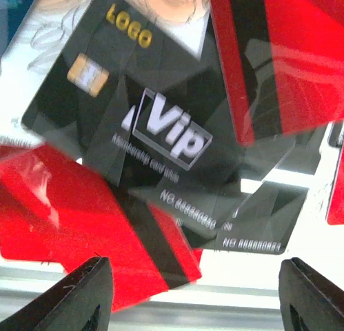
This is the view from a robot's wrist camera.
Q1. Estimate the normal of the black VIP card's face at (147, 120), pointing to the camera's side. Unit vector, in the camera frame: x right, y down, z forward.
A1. (0.05, 0.40, -0.91)

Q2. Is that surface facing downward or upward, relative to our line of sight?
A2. Down

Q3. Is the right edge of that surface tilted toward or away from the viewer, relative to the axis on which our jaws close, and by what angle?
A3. 7° away

